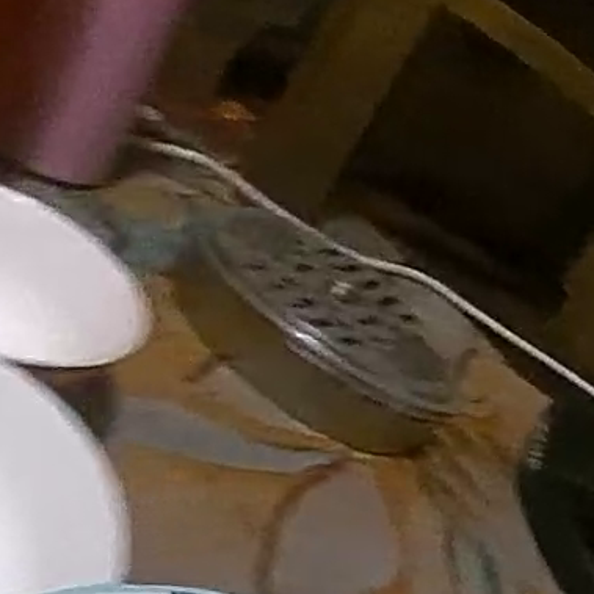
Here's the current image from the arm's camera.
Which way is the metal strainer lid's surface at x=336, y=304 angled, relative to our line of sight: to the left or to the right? right
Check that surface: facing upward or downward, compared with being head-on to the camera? up
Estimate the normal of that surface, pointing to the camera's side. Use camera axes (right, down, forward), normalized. (0.52, -0.78, -0.36)
